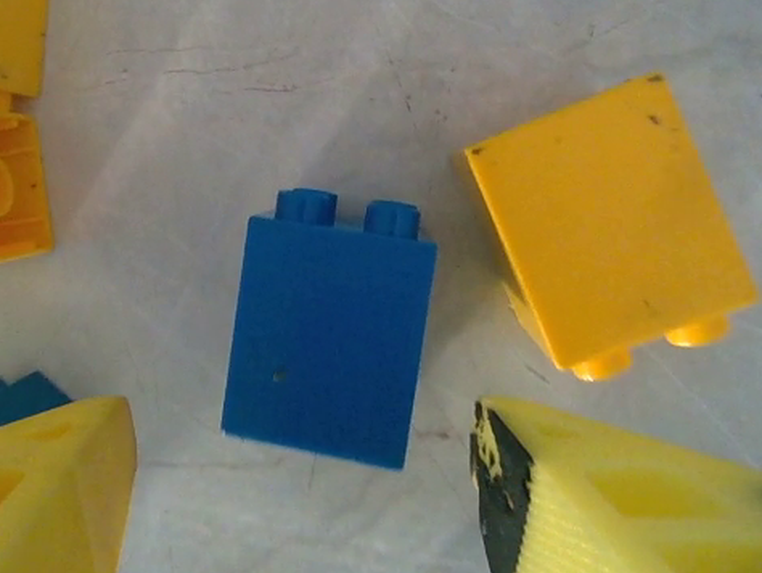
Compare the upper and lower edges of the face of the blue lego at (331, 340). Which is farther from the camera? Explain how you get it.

Normal (right, down, forward): (-0.02, 0.16, -0.99)
Result: lower

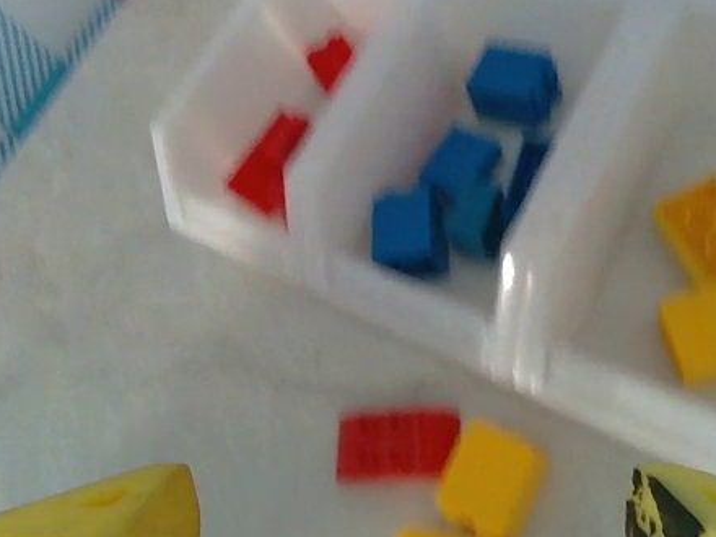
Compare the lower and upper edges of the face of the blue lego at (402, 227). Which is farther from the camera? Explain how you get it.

Normal (right, down, forward): (-0.43, -0.40, -0.81)
Result: upper

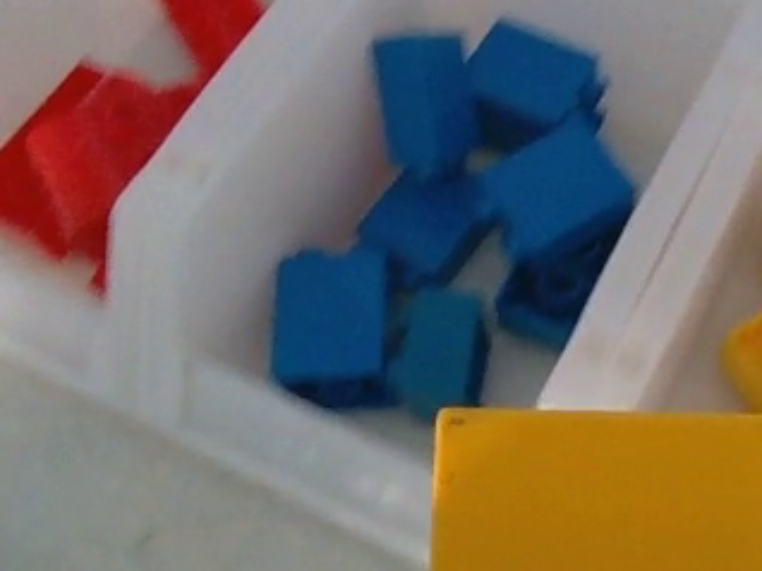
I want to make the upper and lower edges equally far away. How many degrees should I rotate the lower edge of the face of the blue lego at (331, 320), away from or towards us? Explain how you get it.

Normal (right, down, forward): (-0.20, -0.45, -0.87)
Result: turn it away from us by 26°

